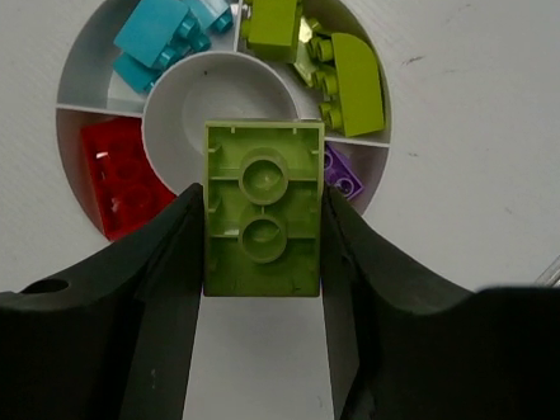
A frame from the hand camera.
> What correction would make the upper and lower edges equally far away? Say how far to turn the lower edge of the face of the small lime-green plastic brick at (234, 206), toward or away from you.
Turn it toward me by 4 degrees.
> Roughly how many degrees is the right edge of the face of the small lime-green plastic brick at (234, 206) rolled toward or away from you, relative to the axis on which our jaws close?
Away from me by 4 degrees.
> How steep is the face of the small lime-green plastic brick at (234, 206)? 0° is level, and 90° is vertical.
11 degrees.
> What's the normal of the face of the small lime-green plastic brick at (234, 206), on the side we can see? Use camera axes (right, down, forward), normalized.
x=0.05, y=0.07, z=-1.00
